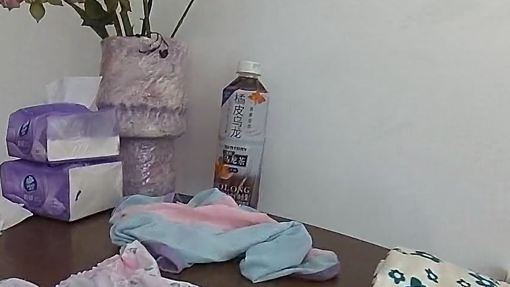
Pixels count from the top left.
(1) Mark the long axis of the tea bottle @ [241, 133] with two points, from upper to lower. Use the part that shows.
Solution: [249, 61] and [233, 205]
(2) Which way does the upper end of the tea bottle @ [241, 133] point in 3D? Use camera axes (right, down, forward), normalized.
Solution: (0.13, -0.99, -0.07)
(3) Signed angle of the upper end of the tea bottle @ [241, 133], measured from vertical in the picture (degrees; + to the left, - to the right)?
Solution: -7
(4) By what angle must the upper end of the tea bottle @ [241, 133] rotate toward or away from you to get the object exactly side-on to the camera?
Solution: turn it away from me by 3°
